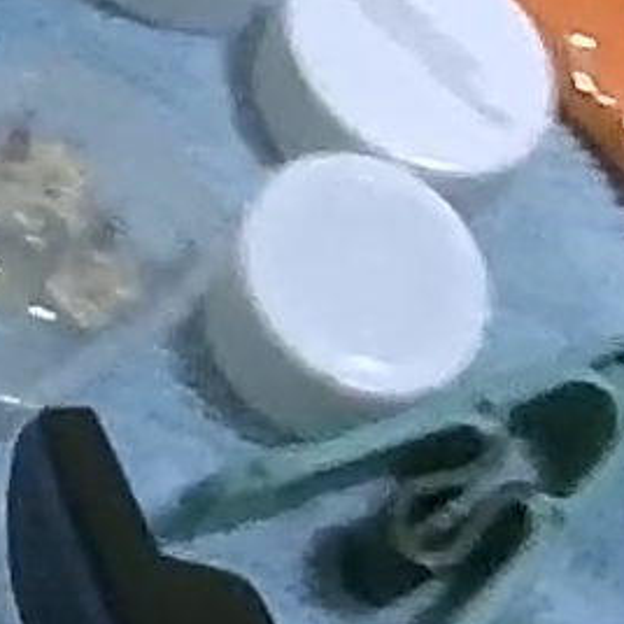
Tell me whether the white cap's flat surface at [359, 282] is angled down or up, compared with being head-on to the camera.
up

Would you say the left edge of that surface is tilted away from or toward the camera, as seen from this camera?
toward the camera

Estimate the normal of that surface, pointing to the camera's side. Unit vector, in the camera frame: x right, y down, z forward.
[0.33, -0.48, -0.81]

